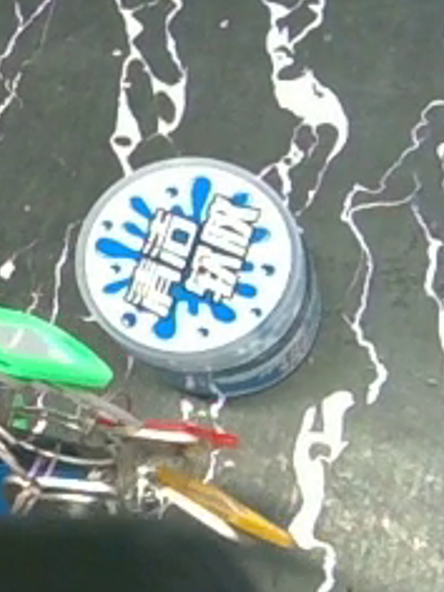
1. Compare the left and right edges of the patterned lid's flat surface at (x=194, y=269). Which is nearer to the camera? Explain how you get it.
Normal (right, down, forward): (-0.15, -0.22, -0.97)
Result: right
